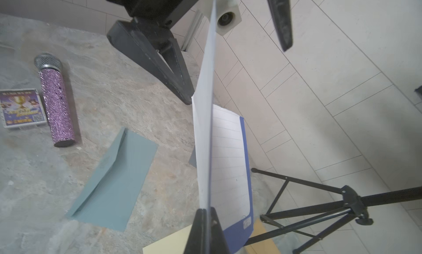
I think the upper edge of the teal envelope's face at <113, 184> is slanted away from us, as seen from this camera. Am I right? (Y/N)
Y

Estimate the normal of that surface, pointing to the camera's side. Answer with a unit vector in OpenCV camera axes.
(0.54, -0.53, -0.65)

